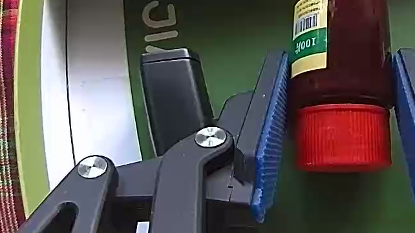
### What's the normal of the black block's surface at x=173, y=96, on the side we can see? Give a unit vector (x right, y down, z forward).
(-0.09, -0.20, -0.98)

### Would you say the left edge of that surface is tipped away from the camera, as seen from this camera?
Yes.

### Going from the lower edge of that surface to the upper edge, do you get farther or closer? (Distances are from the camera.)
Farther.

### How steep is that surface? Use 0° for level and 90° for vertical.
3 degrees.

